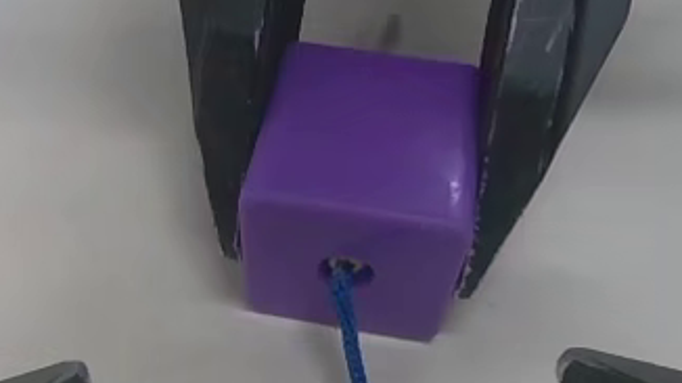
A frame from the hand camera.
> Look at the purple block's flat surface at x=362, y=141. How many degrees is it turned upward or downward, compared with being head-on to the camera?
Up by 40 deg.
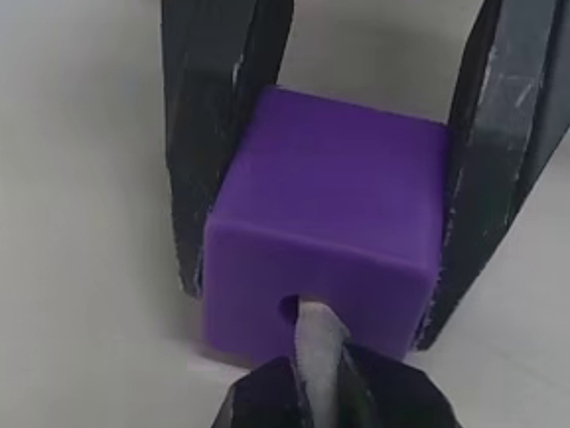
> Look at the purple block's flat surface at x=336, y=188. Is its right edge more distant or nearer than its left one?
More distant.
